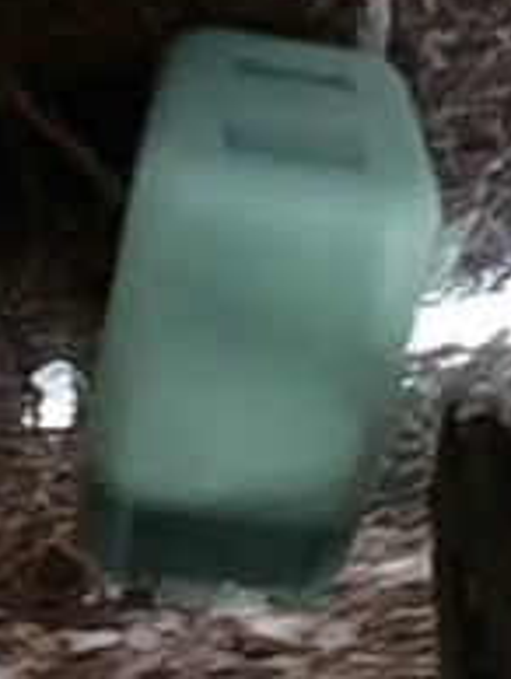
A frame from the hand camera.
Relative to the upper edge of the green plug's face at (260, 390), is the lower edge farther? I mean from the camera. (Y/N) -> Y
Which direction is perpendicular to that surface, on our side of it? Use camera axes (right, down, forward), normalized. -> x=0.05, y=0.42, z=-0.91
